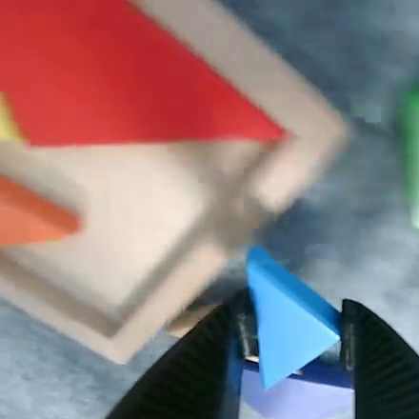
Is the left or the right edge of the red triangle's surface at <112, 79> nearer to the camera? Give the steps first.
Normal (right, down, forward): x=-0.27, y=0.48, z=-0.84
Result: right
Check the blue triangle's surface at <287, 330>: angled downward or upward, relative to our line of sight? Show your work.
Normal (right, down, forward): x=-0.52, y=0.41, z=-0.75
Result: down
